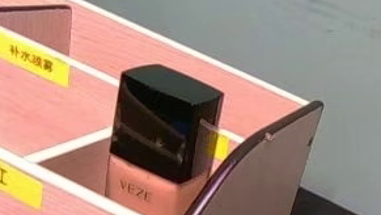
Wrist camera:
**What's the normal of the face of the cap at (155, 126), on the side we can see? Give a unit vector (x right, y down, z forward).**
(-0.53, 0.24, -0.81)

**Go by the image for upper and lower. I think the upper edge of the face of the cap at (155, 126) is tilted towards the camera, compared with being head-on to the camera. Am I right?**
Yes

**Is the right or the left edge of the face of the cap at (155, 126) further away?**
The left edge

